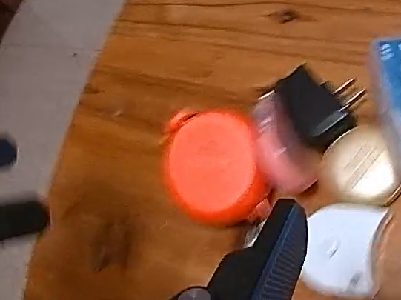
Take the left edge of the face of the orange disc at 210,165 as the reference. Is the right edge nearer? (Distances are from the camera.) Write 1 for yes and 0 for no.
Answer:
1
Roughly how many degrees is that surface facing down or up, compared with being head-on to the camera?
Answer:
Up by 10 degrees
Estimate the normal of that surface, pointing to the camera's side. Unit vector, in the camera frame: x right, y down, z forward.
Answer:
[-0.41, -0.19, -0.89]
